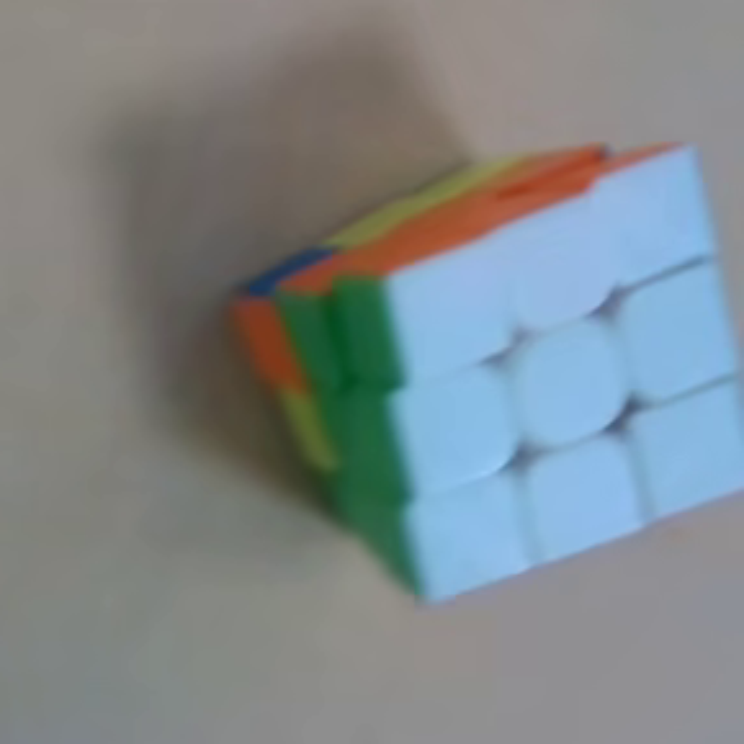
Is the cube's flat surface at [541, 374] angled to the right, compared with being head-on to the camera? yes
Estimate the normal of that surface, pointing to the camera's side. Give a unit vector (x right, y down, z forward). [0.38, 0.10, -0.92]
